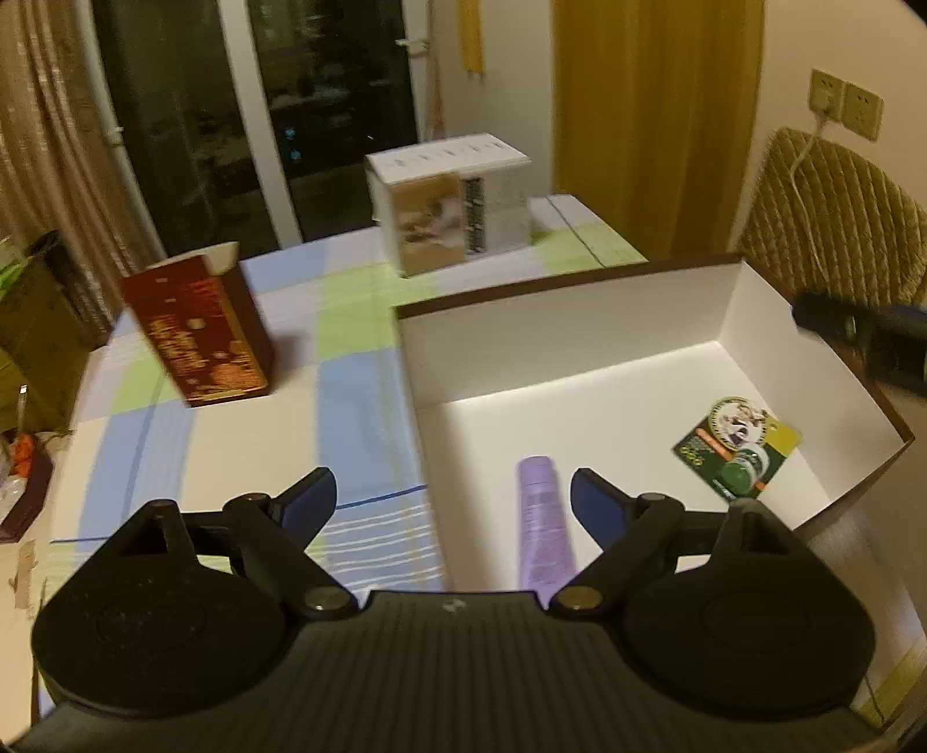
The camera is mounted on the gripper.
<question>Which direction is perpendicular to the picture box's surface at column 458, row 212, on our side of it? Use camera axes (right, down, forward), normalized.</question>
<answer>x=0.35, y=0.67, z=-0.66</answer>
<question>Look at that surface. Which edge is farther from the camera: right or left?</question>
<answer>right</answer>
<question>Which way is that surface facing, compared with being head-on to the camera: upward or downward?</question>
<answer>down</answer>
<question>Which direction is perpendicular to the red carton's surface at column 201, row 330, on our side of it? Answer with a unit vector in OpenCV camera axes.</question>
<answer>x=0.19, y=0.69, z=-0.70</answer>
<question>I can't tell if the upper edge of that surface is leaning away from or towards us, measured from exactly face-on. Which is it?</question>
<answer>towards</answer>
